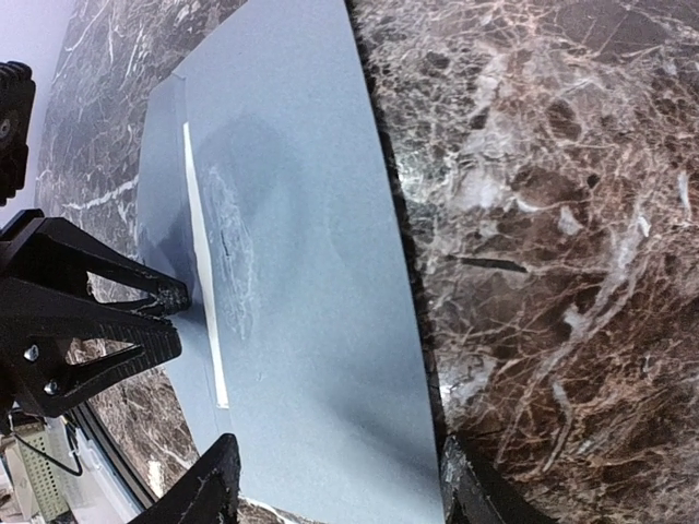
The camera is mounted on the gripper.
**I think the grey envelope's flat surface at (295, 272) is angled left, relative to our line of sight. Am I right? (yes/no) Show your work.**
Normal (right, down, forward): [-0.56, 0.03, -0.83]
Result: yes

